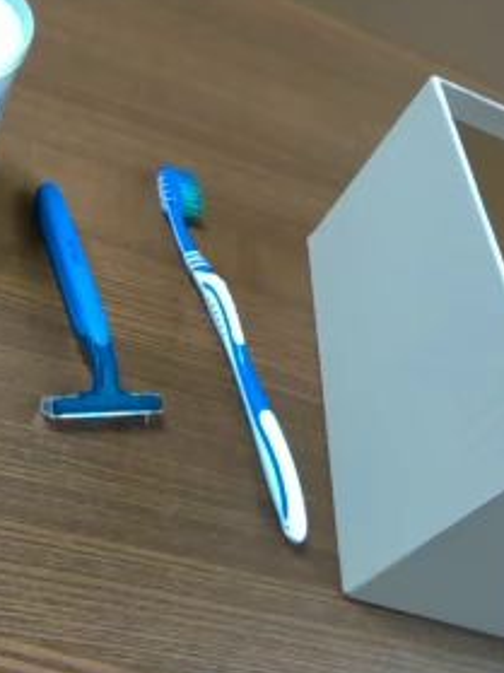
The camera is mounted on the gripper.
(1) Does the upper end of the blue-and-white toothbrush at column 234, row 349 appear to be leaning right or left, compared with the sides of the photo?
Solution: Left.
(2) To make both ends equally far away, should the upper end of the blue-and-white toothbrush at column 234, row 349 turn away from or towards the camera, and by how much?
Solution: Turn it towards the camera by 33°.
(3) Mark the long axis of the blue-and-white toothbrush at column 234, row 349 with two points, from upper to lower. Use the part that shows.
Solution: column 163, row 167 and column 308, row 540
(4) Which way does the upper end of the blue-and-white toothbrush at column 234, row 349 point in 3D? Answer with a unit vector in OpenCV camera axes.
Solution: x=-0.32, y=-0.79, z=0.52
